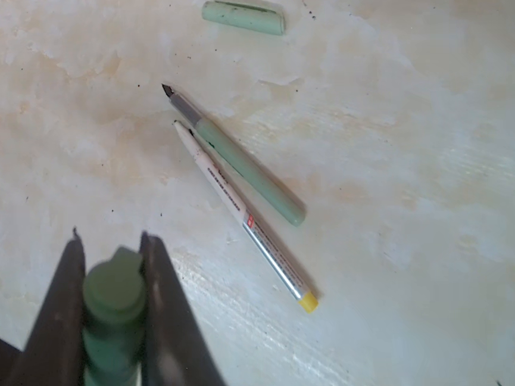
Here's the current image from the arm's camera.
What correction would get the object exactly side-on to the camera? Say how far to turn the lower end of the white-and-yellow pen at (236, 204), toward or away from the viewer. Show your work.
Ends: lower (314, 309); upper (174, 121)
Axis, upper to lower (right, down, forward): x=0.63, y=0.77, z=-0.10
Result: Turn it away from the viewer by 7 degrees.
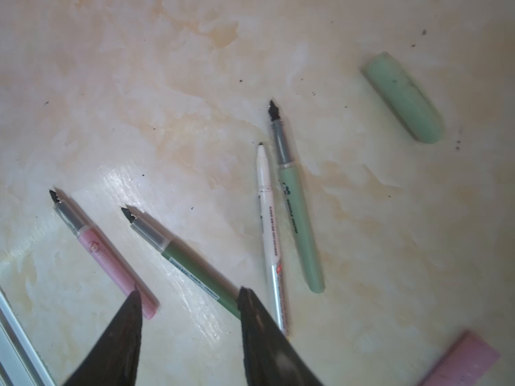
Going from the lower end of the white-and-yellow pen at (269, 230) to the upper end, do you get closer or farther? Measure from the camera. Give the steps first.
Ends: upper (260, 143); lower (281, 334)
Axis, lower to upper (right, down, forward): x=-0.10, y=-0.99, z=-0.13
Result: Closer.
